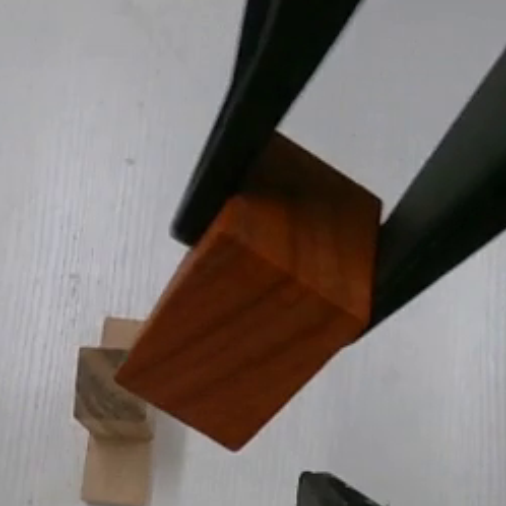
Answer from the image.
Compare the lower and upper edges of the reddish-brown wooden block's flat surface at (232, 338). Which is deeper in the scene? Lower.
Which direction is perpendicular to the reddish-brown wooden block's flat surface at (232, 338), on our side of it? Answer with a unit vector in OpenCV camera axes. (-0.17, 0.48, -0.86)
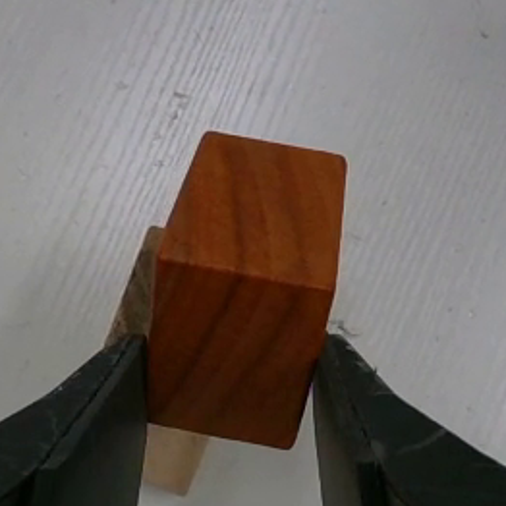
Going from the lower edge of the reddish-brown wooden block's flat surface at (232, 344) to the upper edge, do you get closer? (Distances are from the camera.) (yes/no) Yes.
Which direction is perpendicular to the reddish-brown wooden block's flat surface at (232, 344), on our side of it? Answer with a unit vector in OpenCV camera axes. (-0.13, 0.59, -0.80)
